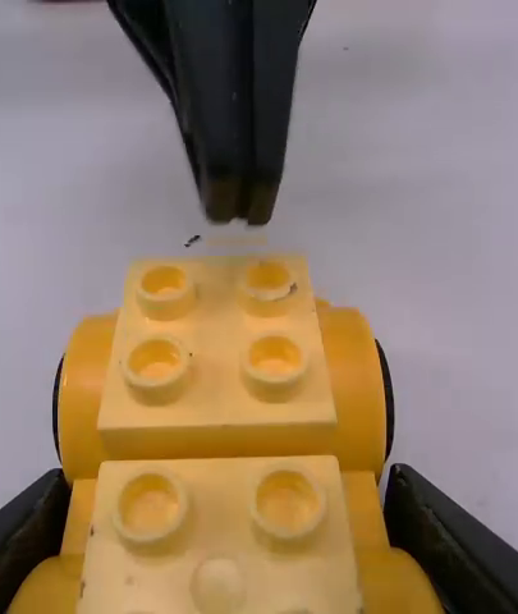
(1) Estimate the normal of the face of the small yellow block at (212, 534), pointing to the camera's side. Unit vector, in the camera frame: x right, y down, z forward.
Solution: (0.01, -0.68, -0.73)
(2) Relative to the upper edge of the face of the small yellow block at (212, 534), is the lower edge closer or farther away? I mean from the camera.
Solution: closer
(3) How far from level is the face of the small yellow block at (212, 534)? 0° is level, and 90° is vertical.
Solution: 1°
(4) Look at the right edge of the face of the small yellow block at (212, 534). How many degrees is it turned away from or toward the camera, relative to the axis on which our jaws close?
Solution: 1° toward
